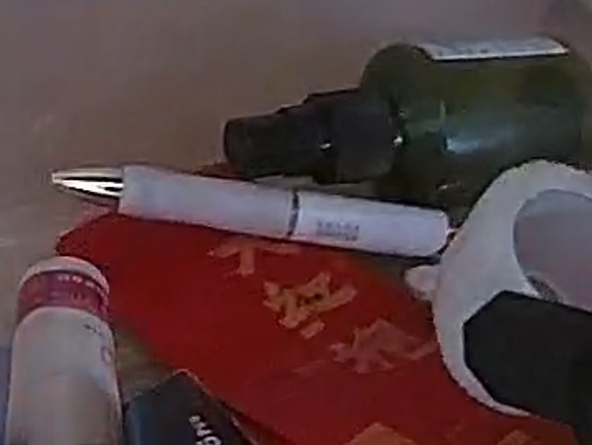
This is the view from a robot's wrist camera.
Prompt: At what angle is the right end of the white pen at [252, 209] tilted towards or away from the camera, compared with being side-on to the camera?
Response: Away by 4°

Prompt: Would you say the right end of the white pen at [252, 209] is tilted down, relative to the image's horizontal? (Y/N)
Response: Y

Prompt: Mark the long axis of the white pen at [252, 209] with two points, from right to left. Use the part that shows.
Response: [452, 240] and [51, 178]

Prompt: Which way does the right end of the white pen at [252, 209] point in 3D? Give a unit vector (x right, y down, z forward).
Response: (0.98, 0.15, 0.12)

